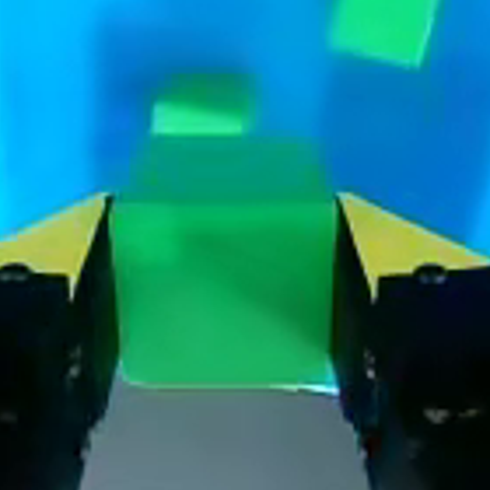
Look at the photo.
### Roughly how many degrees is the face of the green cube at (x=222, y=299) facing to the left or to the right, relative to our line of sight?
To the left by 4 degrees

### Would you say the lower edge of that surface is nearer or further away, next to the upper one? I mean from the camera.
Further away

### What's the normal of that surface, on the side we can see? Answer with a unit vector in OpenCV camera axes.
x=-0.04, y=0.44, z=-0.90

